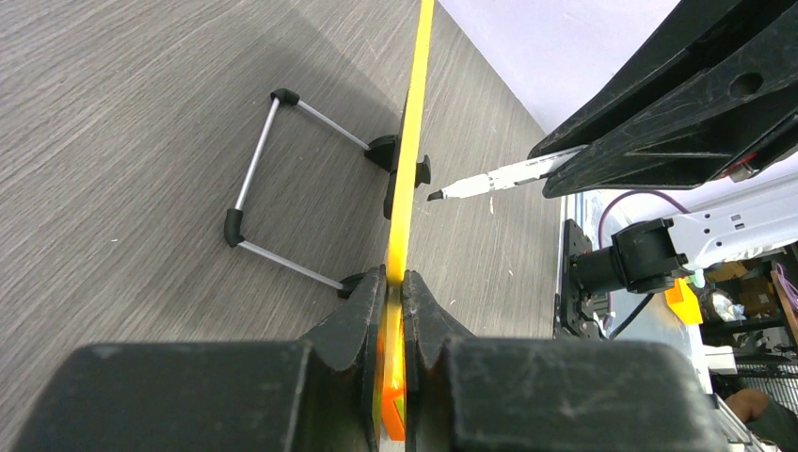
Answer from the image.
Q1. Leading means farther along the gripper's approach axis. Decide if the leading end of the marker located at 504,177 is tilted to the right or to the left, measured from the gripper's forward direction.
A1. To the right

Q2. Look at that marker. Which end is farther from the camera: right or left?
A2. The right end

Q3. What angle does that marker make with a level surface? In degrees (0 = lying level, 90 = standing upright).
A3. 37°

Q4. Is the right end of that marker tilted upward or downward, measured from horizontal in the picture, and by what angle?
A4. Upward by 17°

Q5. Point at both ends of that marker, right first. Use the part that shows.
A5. 588,152 and 427,200

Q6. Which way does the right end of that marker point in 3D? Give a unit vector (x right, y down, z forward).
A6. [0.94, -0.29, 0.16]

